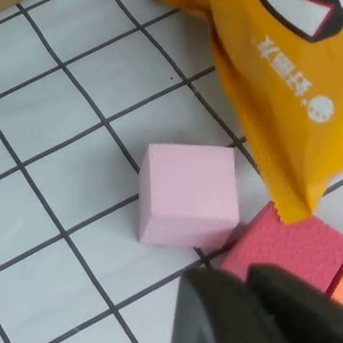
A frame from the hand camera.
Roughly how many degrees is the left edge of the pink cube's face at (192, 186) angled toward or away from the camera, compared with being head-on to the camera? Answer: Toward by 15 degrees
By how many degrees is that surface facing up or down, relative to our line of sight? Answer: Up by 24 degrees
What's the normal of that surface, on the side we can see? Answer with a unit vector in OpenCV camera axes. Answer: [0.21, -0.42, -0.88]
